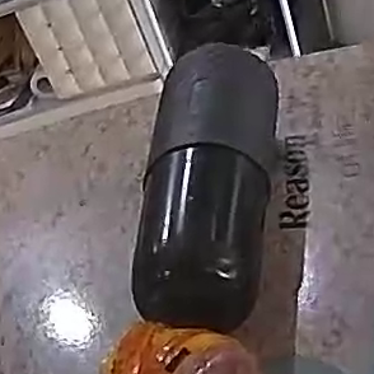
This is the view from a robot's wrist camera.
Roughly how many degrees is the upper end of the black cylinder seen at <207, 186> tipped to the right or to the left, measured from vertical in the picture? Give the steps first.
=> Ends: upper <225, 44>; lower <194, 329>
Result: right by 6°
